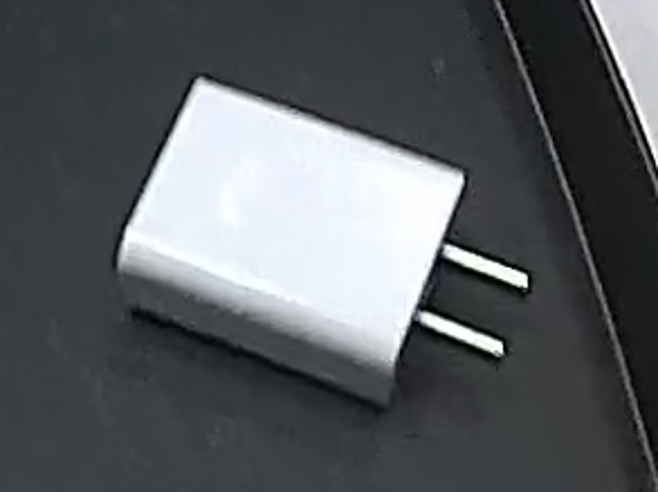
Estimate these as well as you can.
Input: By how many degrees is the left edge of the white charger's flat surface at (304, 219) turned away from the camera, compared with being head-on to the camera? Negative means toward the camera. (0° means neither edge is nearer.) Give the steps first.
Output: Normal (right, down, forward): (0.05, -0.46, -0.89)
Result: -3
